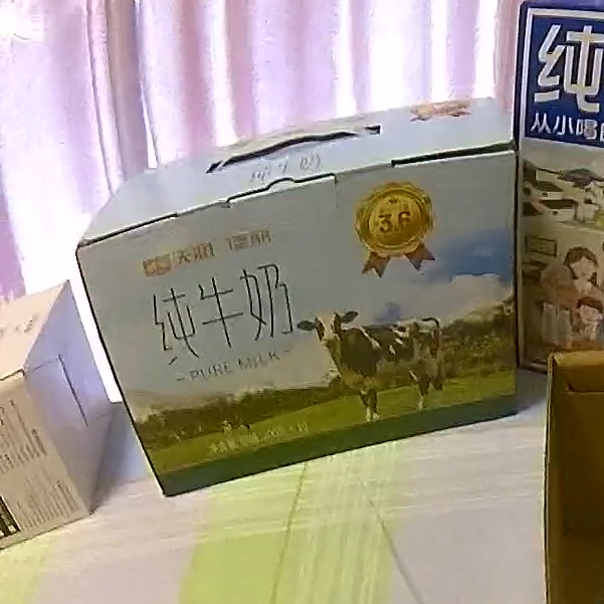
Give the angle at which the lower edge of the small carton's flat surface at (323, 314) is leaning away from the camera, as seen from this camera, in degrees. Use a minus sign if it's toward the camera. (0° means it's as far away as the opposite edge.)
29

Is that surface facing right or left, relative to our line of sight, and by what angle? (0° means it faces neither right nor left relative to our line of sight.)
2 degrees left

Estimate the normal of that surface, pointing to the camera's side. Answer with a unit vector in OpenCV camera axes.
x=-0.05, y=0.47, z=-0.88

